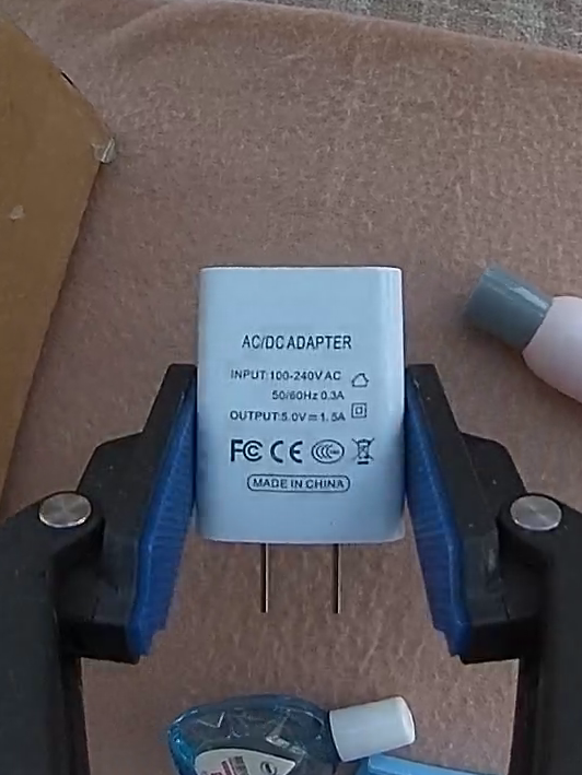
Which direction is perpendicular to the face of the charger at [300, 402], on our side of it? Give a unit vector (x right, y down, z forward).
[-0.01, 0.05, -1.00]
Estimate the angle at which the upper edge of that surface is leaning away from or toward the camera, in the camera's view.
4° toward
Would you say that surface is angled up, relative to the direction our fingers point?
Yes
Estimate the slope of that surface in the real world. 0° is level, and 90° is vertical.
9°
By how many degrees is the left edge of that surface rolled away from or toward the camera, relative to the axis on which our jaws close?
0°
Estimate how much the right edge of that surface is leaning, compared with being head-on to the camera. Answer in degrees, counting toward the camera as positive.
0
